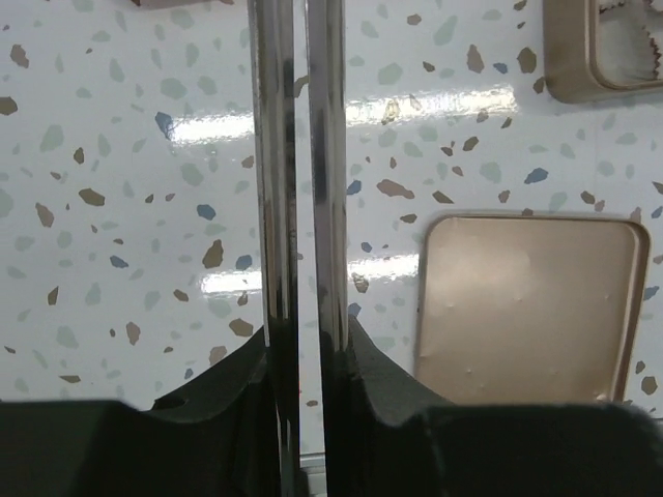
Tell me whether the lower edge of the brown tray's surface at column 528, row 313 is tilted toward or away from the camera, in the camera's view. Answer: Away
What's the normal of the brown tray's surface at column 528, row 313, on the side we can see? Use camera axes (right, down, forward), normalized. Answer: [-0.01, 0.19, -0.98]
